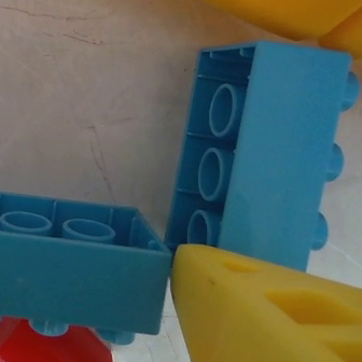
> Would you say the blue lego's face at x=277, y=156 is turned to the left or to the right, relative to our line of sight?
right
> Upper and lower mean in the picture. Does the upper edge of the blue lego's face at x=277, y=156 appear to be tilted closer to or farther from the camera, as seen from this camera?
closer
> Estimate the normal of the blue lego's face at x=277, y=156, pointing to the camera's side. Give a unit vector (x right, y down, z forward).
[0.30, 0.25, -0.92]
